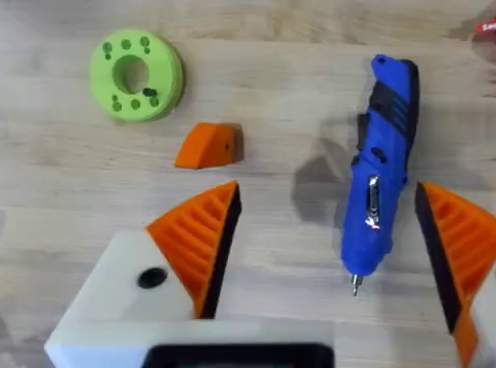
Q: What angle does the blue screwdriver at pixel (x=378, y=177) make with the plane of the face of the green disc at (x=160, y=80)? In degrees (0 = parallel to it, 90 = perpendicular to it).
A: 3°
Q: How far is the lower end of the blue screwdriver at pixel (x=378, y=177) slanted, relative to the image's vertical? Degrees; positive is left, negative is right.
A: 11
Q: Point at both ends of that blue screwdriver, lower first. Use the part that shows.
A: (x=354, y=295) and (x=402, y=57)
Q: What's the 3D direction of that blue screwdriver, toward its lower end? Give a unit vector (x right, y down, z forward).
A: [-0.17, 0.98, 0.10]
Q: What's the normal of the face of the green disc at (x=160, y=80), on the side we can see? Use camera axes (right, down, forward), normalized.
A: [-0.28, 0.10, -0.96]
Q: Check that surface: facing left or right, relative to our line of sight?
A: left
